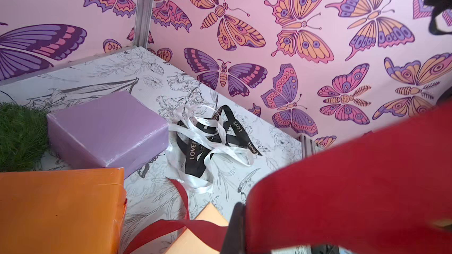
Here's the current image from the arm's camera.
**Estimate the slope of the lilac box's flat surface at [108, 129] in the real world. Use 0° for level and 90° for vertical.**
1°

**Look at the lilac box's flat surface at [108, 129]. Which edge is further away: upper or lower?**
upper

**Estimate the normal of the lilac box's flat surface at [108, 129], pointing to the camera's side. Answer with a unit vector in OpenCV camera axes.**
(0.36, -0.68, -0.64)

